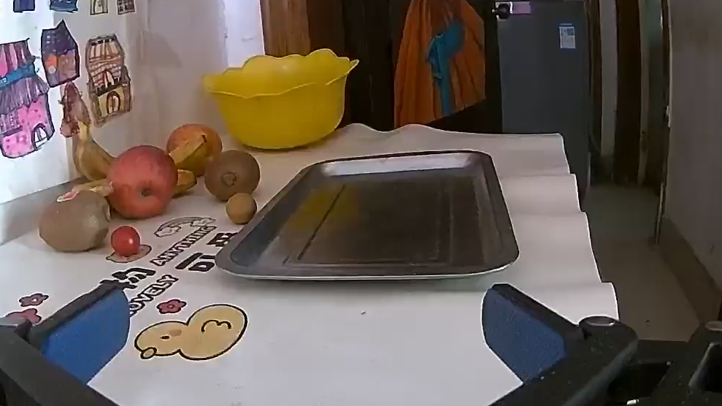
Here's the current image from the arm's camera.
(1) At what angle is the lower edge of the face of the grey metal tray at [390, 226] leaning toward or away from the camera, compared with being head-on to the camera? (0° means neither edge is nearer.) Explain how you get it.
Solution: Normal (right, down, forward): [-0.09, -0.94, -0.32]
Result: toward the camera by 69°
